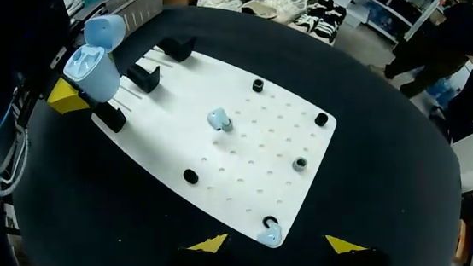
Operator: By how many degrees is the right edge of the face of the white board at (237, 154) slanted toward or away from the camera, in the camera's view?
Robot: 1 degree toward
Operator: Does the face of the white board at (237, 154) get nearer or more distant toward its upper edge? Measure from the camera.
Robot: more distant
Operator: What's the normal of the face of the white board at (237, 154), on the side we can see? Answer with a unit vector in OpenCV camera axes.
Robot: [-0.01, -0.46, -0.89]
